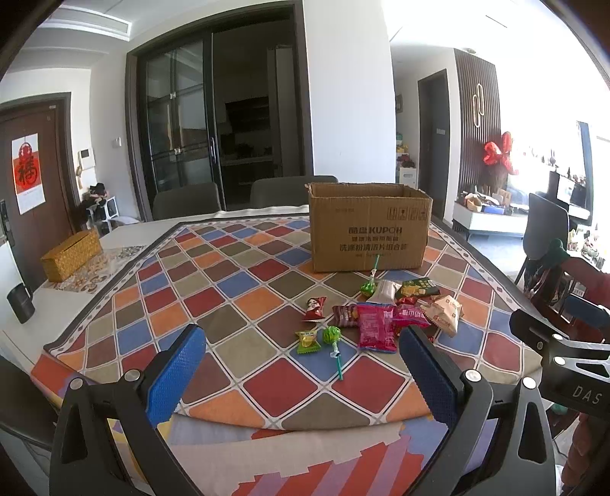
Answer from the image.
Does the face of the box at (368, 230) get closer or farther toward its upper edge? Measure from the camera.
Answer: Closer
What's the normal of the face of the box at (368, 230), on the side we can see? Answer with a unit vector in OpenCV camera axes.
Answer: [-0.03, 0.45, -0.89]
